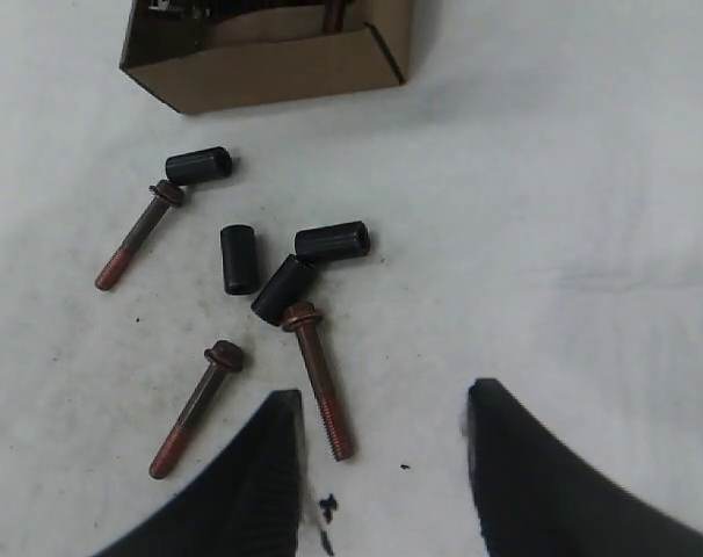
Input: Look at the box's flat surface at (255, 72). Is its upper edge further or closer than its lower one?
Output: closer
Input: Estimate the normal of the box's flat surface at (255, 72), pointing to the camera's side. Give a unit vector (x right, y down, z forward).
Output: (-0.02, 0.95, -0.30)
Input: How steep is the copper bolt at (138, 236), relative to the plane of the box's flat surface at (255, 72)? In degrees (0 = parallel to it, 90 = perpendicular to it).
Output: 50 deg
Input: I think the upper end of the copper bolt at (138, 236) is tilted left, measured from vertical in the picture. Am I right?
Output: no
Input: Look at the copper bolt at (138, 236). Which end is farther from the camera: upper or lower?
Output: lower
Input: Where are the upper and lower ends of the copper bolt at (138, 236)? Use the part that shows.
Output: (174, 184) and (100, 289)
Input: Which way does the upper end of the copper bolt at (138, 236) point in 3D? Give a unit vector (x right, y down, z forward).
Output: (0.57, -0.82, -0.08)
